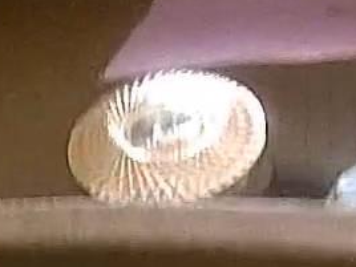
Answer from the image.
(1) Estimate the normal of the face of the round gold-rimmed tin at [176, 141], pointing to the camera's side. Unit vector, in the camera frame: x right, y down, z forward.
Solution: x=-0.22, y=-0.73, z=-0.65
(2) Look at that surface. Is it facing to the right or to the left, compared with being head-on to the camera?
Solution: Left
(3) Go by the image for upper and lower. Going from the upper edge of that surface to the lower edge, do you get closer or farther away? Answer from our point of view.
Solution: Closer
